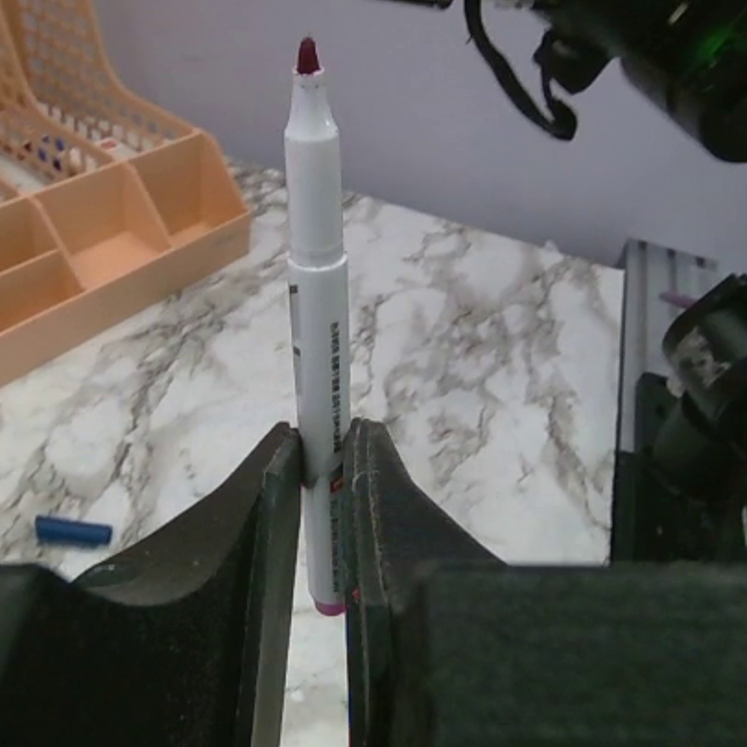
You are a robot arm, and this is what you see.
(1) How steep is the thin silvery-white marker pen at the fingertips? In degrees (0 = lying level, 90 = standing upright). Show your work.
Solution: Ends: lower (326,615); upper (311,39)
Axis, upper to lower (right, down, forward): x=-0.02, y=0.82, z=0.57
Up: x=0.15, y=-0.72, z=-0.68
Result: 79°
